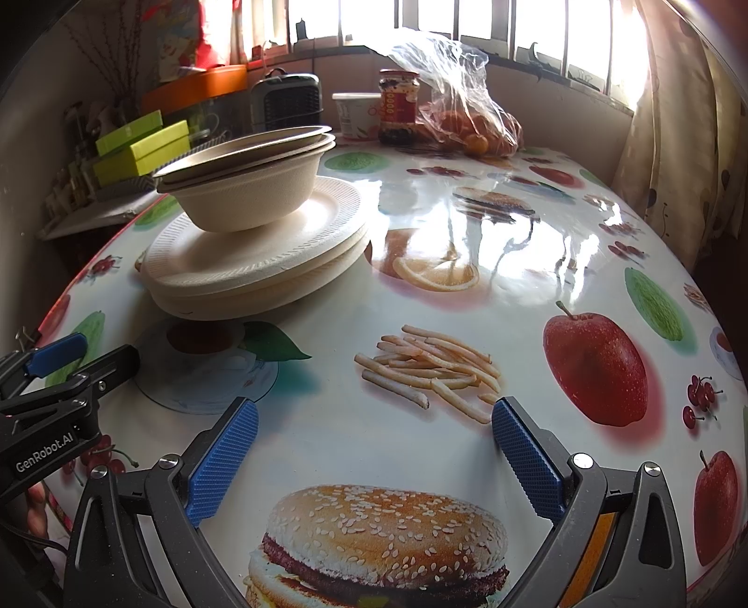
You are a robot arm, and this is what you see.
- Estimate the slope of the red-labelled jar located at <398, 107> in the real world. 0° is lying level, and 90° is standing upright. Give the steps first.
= Ends: upper <398, 69>; lower <397, 145>
Axis, lower to upper (right, down, forward): x=-0.01, y=-0.71, z=-0.70
Up: x=-0.01, y=-0.71, z=-0.70
Result: 89 degrees.
